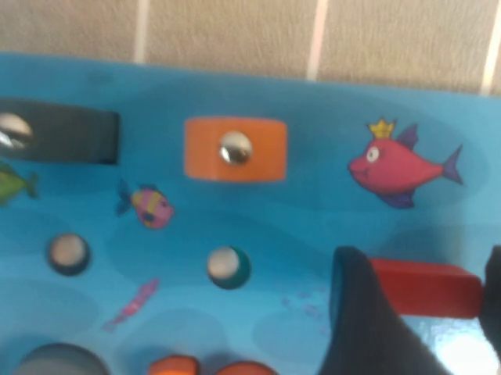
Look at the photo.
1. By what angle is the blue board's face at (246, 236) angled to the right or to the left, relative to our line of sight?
1° left
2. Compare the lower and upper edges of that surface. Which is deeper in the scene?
lower
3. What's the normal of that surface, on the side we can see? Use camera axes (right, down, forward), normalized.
[0.00, 0.10, -1.00]
